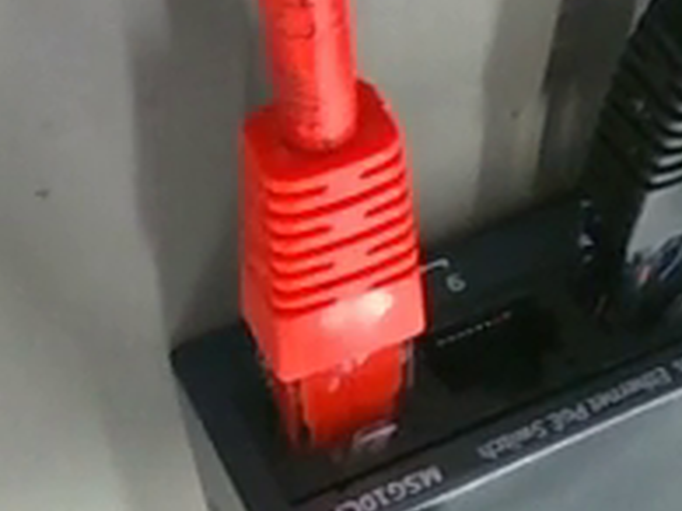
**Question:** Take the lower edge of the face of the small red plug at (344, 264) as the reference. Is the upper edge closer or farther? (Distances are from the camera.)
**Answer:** closer

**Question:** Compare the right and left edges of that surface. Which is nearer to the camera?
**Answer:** left

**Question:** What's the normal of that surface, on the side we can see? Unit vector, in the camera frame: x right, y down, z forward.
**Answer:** [0.35, 0.60, -0.72]

